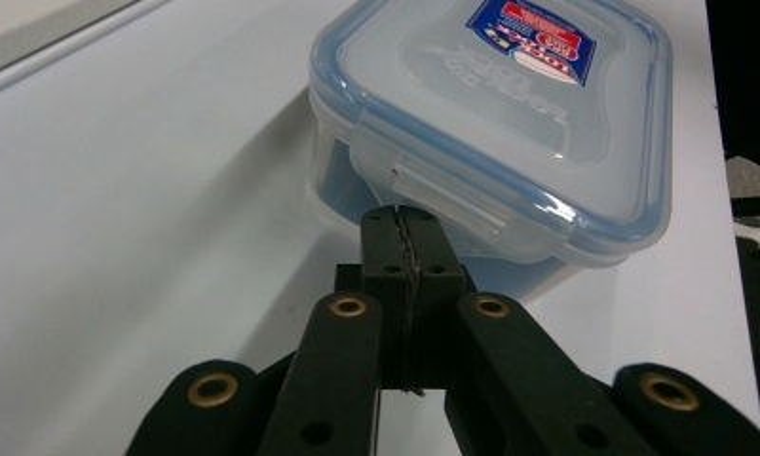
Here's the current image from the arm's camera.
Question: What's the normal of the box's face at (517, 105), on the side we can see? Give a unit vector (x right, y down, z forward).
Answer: x=0.27, y=-0.49, z=-0.83

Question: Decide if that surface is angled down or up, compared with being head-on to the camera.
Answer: Up

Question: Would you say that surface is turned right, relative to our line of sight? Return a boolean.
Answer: True

